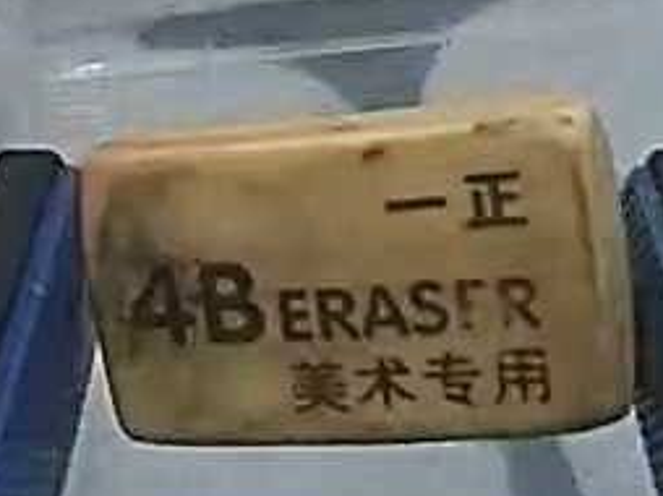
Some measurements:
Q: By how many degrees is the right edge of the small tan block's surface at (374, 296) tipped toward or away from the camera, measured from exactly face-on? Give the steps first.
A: Normal (right, down, forward): [-0.35, 0.27, -0.90]
Result: 20 degrees toward.
